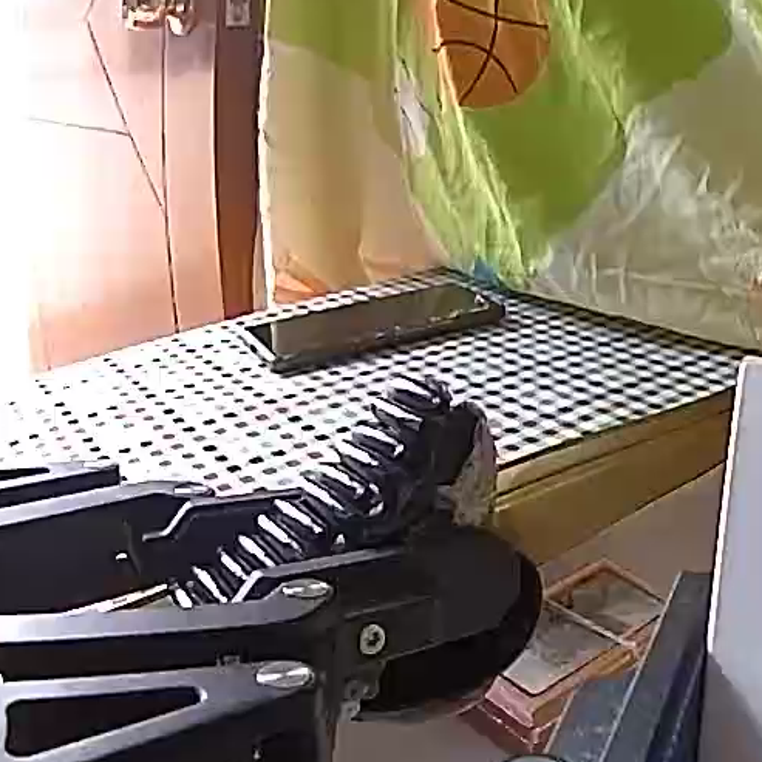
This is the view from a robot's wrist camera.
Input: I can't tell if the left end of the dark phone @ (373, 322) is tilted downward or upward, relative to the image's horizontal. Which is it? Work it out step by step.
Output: Ends: left (248, 353); right (500, 293)
Result: down
